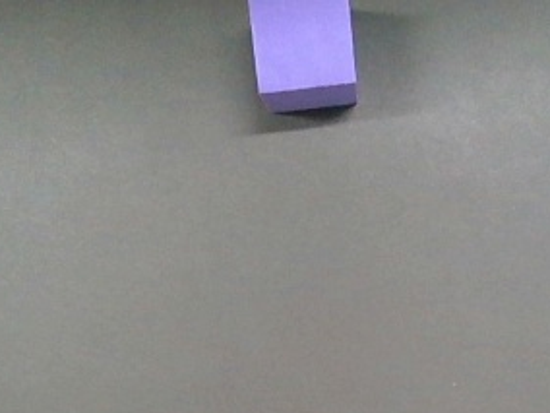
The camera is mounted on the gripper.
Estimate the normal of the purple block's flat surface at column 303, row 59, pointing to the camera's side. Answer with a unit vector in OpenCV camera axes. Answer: x=-0.21, y=-0.01, z=-0.98
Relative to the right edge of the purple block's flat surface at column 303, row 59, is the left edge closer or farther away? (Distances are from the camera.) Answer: Farther away
